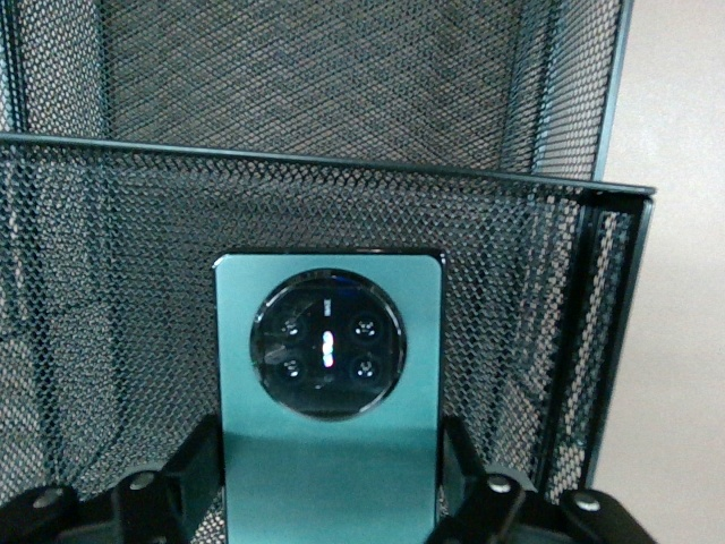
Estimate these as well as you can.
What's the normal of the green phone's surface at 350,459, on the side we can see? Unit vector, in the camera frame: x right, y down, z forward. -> [0.01, 0.16, -0.99]
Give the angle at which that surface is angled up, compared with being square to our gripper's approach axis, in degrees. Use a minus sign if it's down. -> -3
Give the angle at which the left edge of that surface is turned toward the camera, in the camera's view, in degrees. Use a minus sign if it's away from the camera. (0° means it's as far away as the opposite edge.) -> -1
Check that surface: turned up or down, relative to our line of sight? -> down
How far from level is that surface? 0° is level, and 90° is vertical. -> 3 degrees
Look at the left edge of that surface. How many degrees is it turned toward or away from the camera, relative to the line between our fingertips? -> 0 degrees
